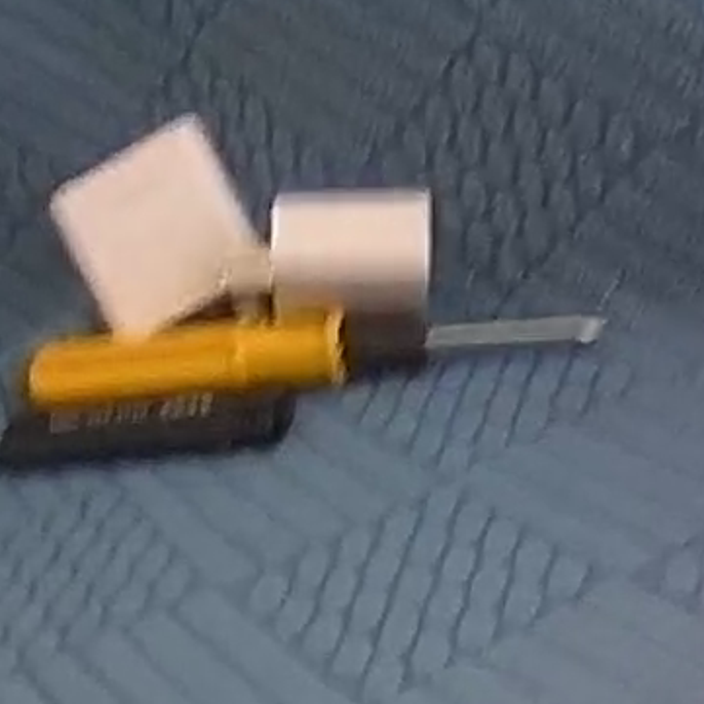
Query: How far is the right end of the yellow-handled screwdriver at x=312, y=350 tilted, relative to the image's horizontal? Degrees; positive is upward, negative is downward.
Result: 5
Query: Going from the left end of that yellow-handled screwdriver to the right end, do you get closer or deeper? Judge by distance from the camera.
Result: Closer.
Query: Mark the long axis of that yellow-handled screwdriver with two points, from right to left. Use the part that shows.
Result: x=604, y=329 and x=22, y=382
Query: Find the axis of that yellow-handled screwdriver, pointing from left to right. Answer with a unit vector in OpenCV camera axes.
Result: [0.99, -0.08, -0.14]
